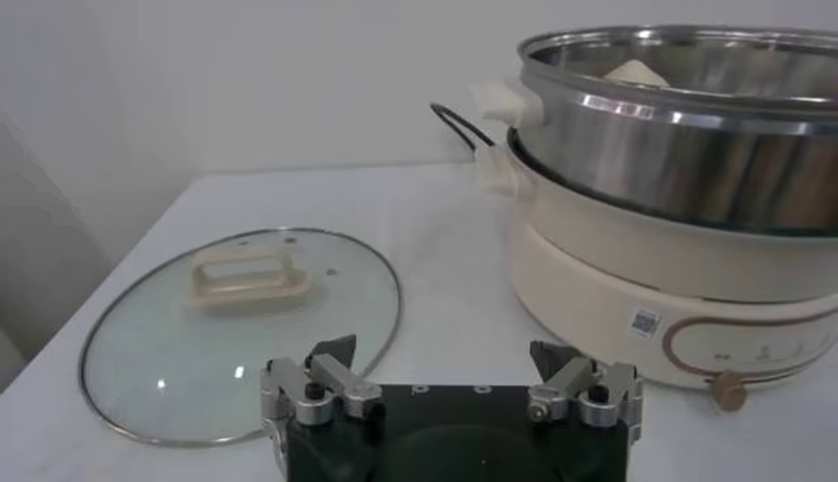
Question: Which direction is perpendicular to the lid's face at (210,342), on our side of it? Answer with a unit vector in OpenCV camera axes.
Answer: x=0.00, y=-0.85, z=-0.53

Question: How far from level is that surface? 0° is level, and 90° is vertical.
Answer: 0 degrees

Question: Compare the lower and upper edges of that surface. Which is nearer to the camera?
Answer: The lower edge

